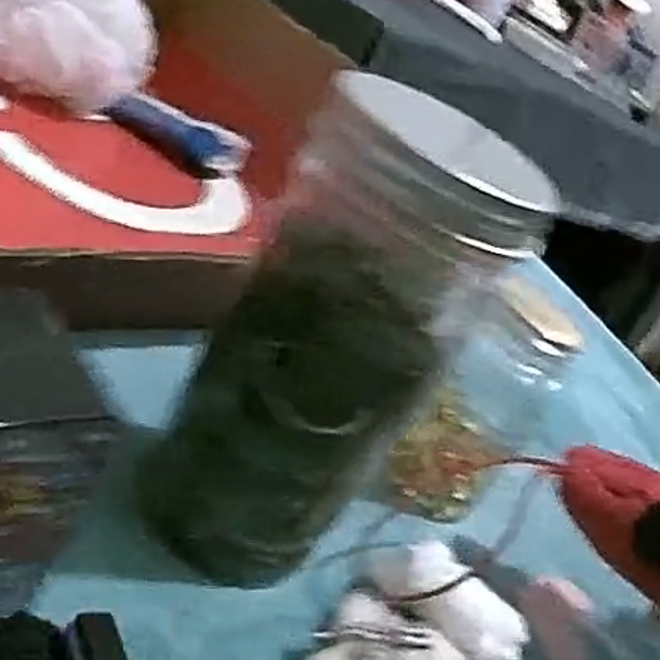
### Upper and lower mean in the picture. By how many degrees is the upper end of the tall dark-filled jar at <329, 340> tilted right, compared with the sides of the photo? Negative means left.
29

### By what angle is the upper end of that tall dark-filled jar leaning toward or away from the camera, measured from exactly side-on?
toward by 27°

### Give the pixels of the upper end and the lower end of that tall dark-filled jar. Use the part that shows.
<449, 105> and <193, 567>

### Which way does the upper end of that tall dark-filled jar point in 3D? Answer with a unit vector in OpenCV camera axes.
[0.45, -0.79, -0.41]

